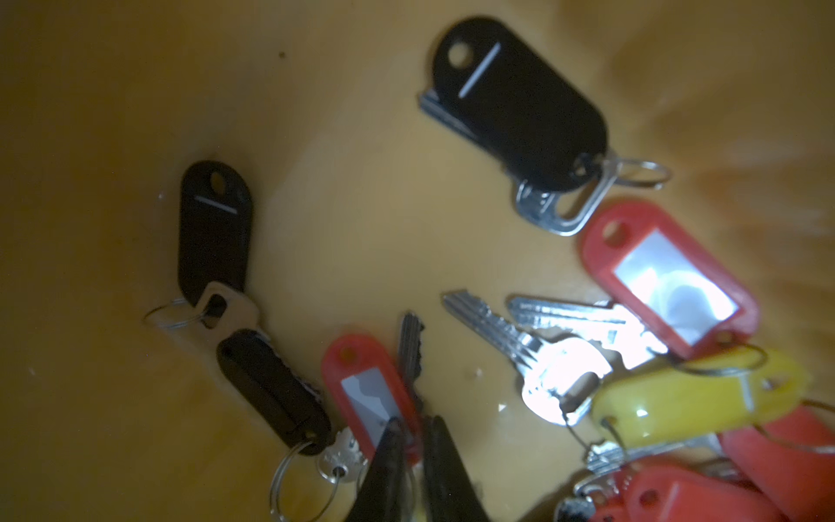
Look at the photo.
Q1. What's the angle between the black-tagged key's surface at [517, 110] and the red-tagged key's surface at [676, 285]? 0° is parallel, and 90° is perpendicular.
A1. 6°

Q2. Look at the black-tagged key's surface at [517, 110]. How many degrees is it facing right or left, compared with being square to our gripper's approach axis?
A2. left by 6°

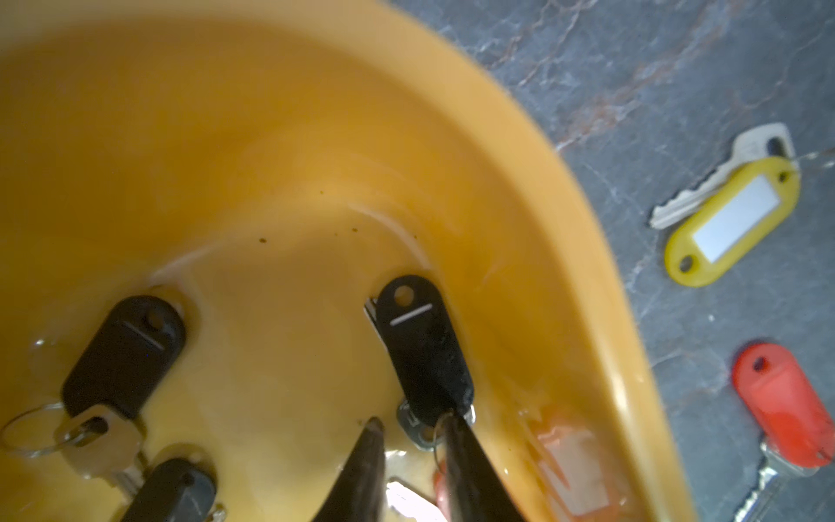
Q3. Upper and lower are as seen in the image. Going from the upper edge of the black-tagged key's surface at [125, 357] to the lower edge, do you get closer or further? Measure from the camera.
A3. further

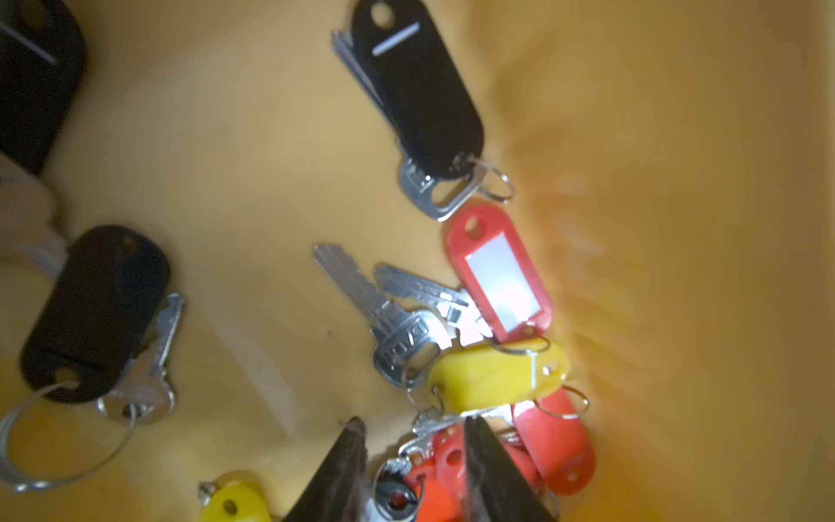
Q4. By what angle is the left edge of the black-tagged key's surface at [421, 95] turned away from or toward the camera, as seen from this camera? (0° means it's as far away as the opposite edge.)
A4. toward the camera by 8°

